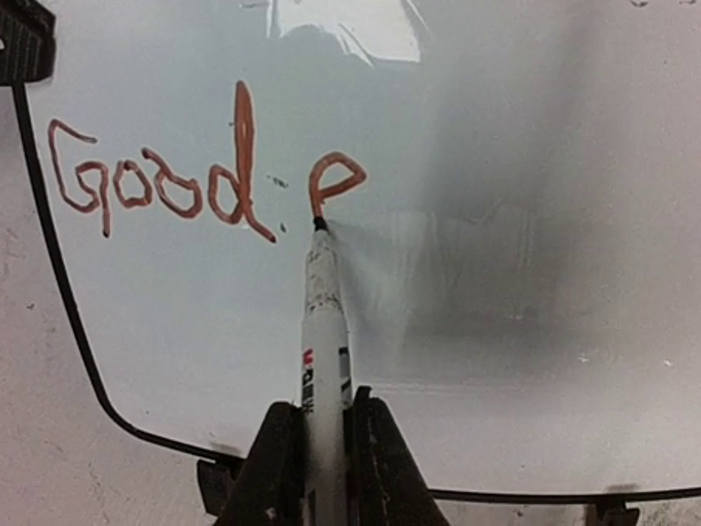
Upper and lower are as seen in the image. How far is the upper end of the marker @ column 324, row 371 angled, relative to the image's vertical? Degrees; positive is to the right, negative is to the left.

-1

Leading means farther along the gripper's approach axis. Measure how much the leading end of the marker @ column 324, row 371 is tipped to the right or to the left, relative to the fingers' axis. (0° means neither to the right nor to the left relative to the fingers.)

to the left by 1°

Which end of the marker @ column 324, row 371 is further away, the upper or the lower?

the upper end

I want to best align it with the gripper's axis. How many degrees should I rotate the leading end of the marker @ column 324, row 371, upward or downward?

turn it upward by 3°

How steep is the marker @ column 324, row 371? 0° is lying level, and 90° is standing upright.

28°

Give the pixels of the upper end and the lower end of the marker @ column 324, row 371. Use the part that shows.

column 322, row 217 and column 327, row 525

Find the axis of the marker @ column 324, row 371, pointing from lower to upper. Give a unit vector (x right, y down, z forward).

[-0.06, -0.56, 0.82]

